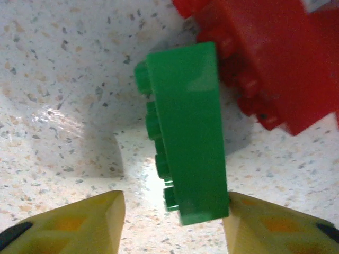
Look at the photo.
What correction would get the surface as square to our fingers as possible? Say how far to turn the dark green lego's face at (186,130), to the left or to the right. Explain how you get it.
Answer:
Normal (right, down, forward): x=0.05, y=0.36, z=-0.93
Fingers: x=0.02, y=-0.46, z=0.89
Result: Turn it to the left by 4°
